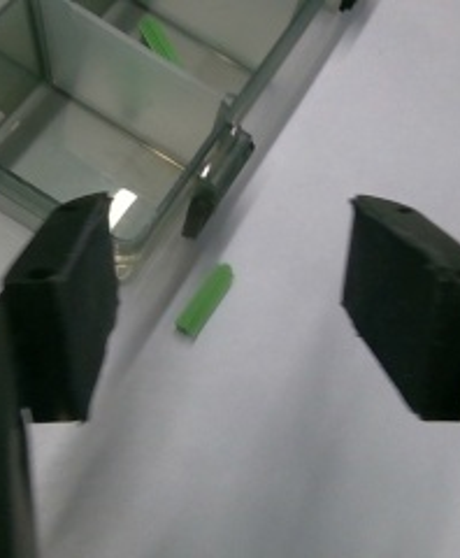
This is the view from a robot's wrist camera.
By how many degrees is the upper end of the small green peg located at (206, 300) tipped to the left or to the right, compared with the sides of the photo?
To the right by 35 degrees.
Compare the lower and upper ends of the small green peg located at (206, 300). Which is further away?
The upper end.
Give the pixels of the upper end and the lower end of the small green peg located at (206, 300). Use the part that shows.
(230, 265) and (181, 334)
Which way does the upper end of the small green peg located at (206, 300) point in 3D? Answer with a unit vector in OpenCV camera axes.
[0.53, -0.77, 0.36]
